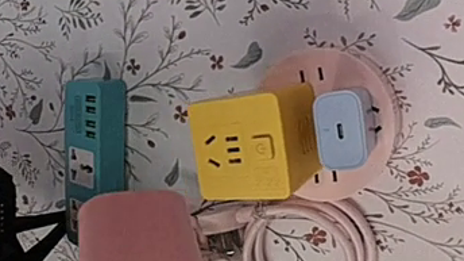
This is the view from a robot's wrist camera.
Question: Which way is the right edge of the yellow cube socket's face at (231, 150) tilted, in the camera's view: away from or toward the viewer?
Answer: toward the viewer

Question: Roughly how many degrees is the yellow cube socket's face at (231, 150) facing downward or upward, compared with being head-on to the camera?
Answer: 14° downward

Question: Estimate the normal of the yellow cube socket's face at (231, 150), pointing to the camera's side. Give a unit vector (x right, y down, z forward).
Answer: (-0.48, 0.17, -0.86)

